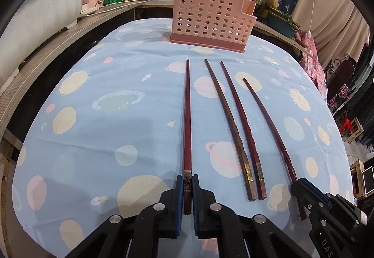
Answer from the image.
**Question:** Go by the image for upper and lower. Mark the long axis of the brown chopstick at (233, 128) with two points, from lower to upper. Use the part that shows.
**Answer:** (253, 200) and (205, 59)

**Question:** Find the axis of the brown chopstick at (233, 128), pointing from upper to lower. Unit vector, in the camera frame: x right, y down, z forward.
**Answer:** (0.14, 0.84, -0.53)

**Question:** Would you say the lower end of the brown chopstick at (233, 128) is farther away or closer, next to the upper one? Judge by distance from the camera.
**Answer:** closer

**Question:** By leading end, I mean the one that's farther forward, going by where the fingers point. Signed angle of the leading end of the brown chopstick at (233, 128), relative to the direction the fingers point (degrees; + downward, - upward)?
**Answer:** -47

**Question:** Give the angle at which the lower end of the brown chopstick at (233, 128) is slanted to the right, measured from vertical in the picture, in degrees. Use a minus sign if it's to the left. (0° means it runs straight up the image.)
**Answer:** 19

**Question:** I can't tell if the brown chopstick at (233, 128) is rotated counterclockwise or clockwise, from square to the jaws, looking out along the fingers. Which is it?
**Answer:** counterclockwise

